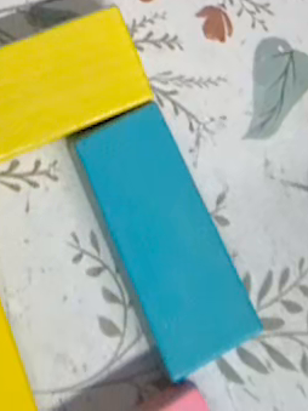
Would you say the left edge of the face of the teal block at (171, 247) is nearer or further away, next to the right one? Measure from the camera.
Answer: nearer
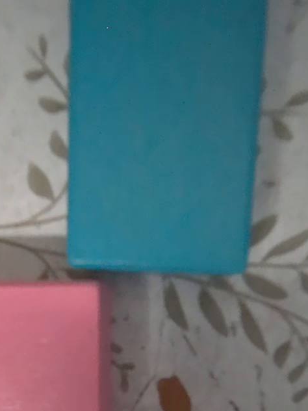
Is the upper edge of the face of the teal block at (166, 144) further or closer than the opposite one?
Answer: further
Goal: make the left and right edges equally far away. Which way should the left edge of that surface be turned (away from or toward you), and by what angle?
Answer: turn it 3 deg toward me
